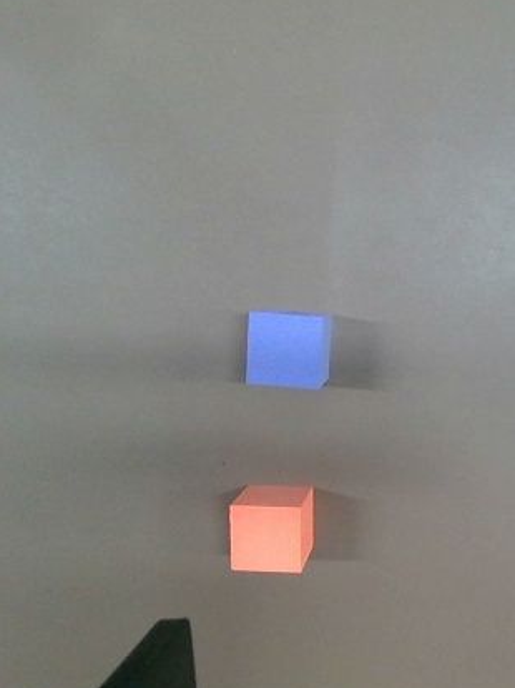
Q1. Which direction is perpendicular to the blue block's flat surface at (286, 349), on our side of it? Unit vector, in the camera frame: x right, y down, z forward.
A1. x=-0.26, y=0.16, z=-0.95

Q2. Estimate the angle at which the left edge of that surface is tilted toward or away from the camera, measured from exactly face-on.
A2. 13 deg away

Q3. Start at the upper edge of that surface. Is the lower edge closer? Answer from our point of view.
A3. No

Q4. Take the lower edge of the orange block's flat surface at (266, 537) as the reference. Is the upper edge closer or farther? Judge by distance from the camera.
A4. Closer

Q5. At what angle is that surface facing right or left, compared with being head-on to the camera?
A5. 13 deg left

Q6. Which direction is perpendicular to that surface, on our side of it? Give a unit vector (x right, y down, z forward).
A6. x=-0.24, y=0.07, z=-0.97

